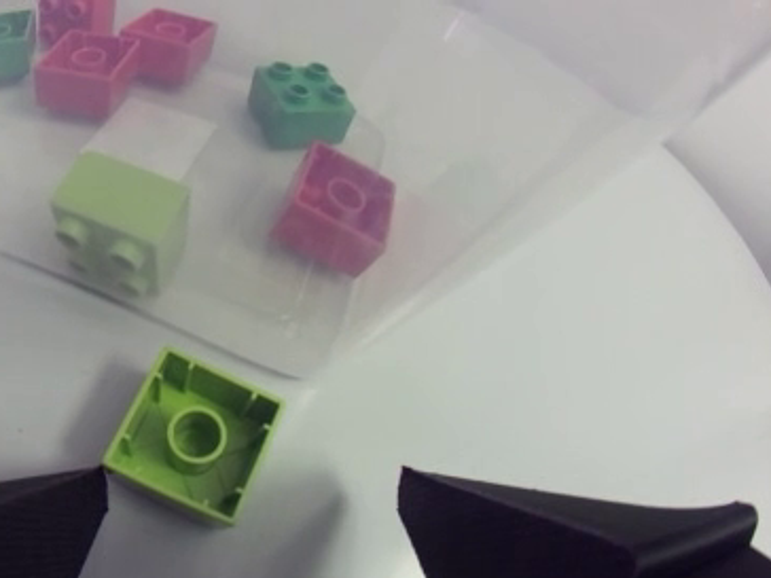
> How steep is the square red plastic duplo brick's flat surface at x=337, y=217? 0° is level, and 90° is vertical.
84°
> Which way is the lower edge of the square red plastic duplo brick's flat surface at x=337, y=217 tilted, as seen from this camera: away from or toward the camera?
away
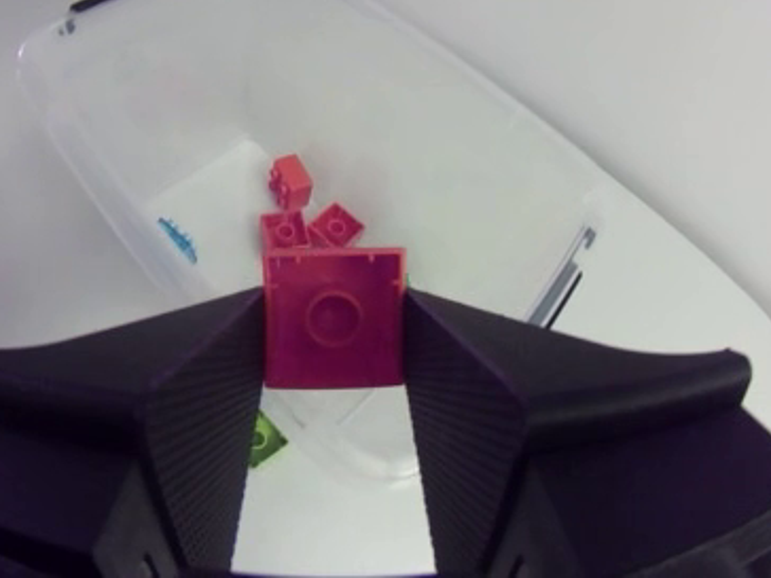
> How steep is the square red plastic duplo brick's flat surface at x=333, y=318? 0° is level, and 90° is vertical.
33°
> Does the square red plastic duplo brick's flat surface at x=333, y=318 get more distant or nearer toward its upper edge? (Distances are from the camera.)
nearer
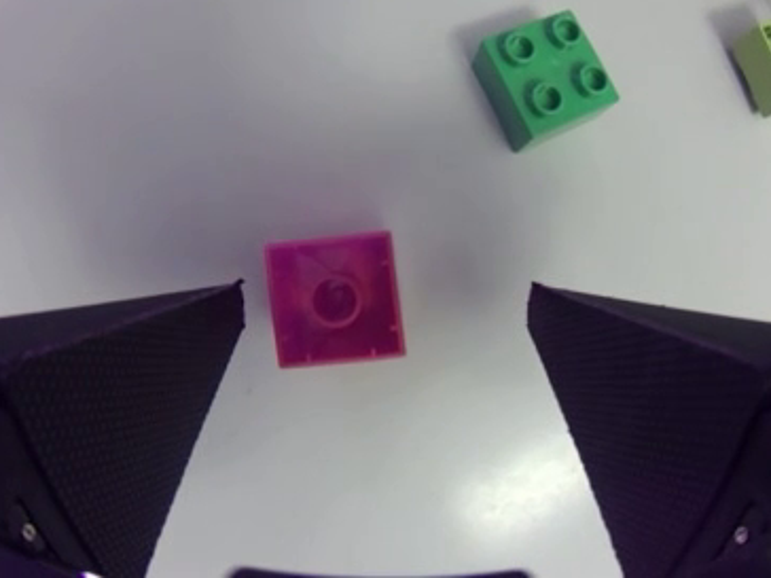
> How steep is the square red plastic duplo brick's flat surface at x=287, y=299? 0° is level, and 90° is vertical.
3°
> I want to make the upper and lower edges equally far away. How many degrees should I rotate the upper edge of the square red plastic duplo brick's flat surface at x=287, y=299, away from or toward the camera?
turn it 2° away from the camera
